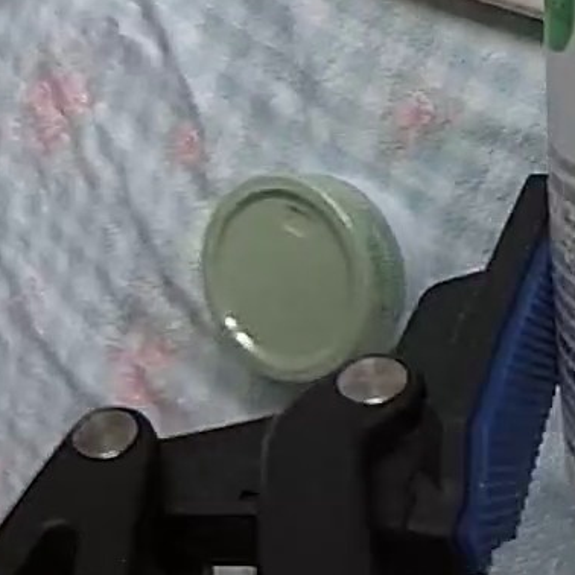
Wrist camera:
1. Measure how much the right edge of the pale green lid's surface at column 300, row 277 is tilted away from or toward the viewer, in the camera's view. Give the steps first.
Normal (right, down, forward): [-0.54, 0.10, -0.83]
Result: Toward by 32°
